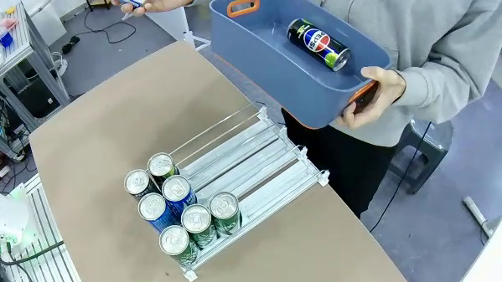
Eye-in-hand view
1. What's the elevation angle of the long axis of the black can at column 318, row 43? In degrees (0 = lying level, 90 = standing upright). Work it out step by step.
Ends: right column 345, row 64; left column 289, row 24
Axis, left to right (right, down, forward): x=0.65, y=0.65, z=-0.40
Up: x=0.00, y=-0.54, z=-0.84
Result: 1°
